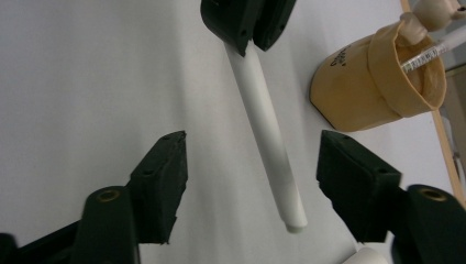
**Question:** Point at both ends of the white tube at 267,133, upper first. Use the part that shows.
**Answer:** 238,38 and 296,232

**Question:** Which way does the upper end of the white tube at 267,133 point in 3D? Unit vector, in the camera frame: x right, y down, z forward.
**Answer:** x=-0.31, y=-0.93, z=-0.19

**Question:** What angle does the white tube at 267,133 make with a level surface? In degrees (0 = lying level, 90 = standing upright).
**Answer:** 13°

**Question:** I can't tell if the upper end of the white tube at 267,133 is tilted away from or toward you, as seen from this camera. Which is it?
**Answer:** toward

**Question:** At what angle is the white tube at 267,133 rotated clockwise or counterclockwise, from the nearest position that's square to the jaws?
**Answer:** 18° CCW

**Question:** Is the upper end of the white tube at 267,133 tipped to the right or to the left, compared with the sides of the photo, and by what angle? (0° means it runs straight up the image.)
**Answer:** 17° left

